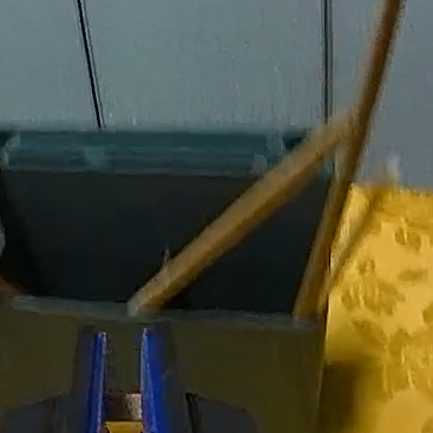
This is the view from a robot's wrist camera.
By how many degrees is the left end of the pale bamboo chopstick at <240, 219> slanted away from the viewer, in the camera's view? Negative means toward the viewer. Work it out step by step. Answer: Ends: left <132, 314>; right <347, 122>
Axis, right to left (right, down, forward): x=-0.51, y=0.48, z=0.72
Result: 47
